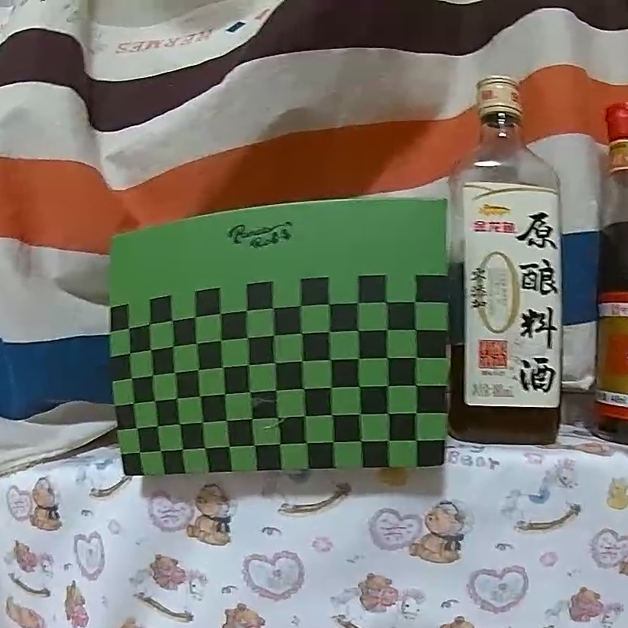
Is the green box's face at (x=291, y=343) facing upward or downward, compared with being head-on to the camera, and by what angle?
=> 0 deg
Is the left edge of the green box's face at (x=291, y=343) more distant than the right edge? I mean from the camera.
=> yes
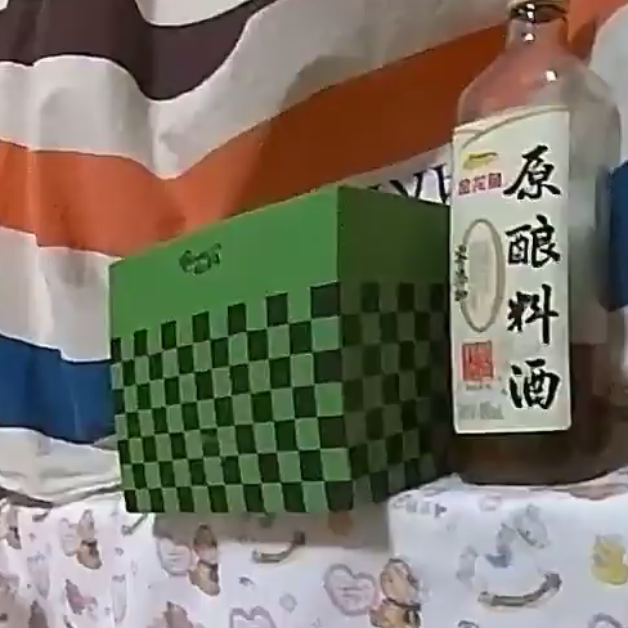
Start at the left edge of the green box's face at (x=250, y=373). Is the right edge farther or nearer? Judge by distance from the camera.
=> nearer
